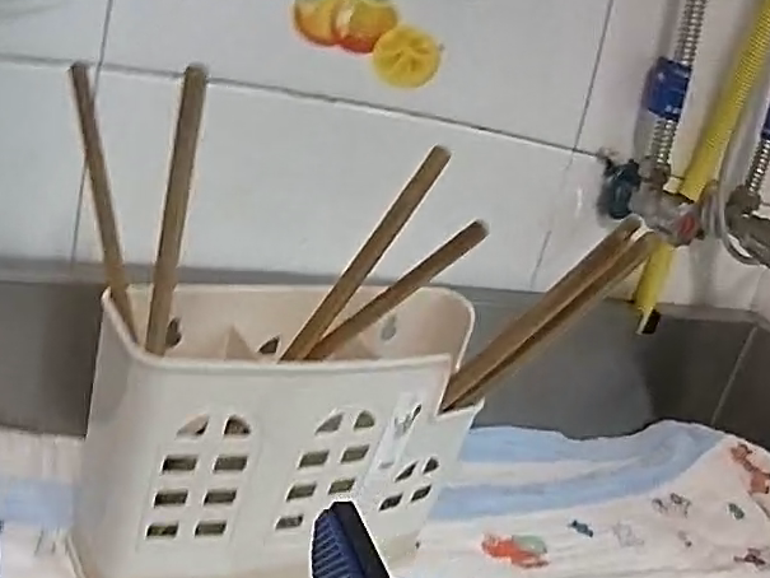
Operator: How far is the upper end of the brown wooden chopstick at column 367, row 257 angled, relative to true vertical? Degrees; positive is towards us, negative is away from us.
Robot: -13
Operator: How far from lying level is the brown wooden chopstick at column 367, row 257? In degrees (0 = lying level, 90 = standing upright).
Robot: 66 deg
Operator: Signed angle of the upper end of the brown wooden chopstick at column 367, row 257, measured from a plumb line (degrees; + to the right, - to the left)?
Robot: 21
